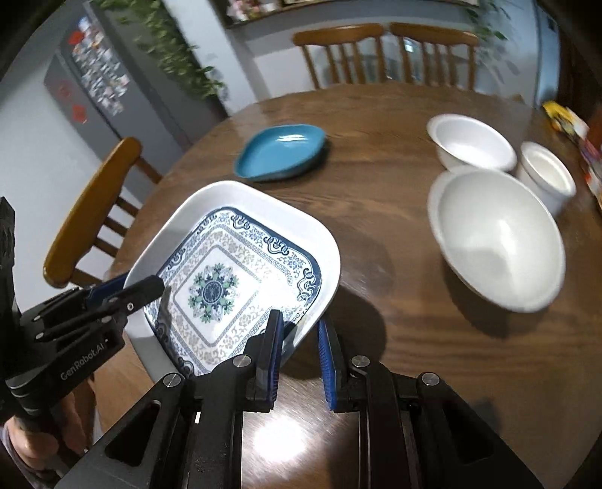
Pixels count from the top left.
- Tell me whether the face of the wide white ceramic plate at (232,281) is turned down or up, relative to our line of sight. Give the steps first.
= Normal (right, down, forward): x=-0.19, y=-0.43, z=-0.88
Result: Up
